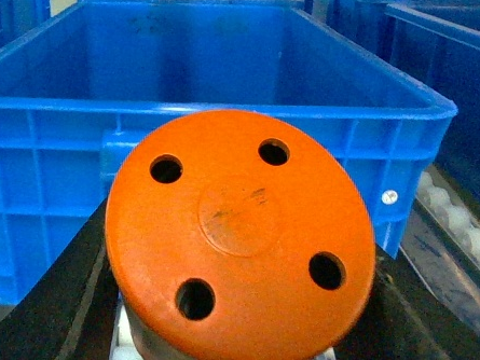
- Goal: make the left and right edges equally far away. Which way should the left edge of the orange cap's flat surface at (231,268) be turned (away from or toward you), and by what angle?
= Turn it away from me by 6 degrees.
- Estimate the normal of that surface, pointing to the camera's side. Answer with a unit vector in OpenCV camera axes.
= x=0.12, y=-0.28, z=-0.95
